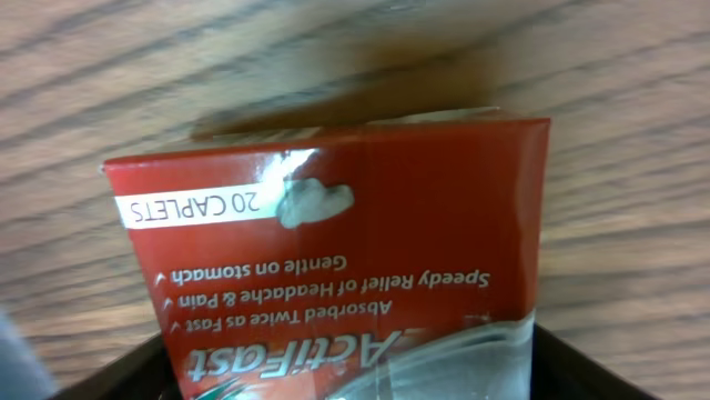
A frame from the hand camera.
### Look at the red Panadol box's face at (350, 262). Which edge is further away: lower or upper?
the lower edge

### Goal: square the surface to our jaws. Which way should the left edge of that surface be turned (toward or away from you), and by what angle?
0 degrees

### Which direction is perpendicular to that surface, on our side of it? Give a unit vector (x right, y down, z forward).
[0.00, 0.29, -0.96]

